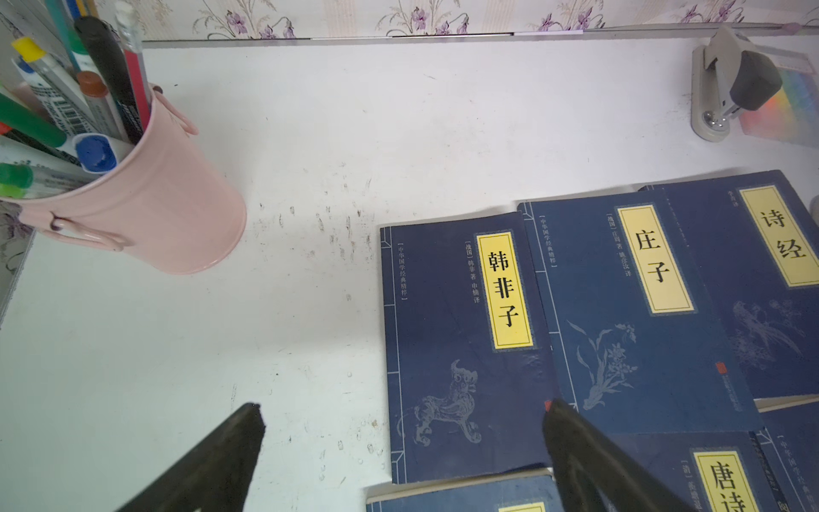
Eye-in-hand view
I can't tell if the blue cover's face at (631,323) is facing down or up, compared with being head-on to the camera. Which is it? Up
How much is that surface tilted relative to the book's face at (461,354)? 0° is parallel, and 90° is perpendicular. 2 degrees
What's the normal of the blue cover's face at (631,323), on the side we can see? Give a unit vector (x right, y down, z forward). x=0.02, y=-0.37, z=-0.93
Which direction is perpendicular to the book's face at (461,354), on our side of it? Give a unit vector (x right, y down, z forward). x=0.00, y=-0.35, z=-0.94
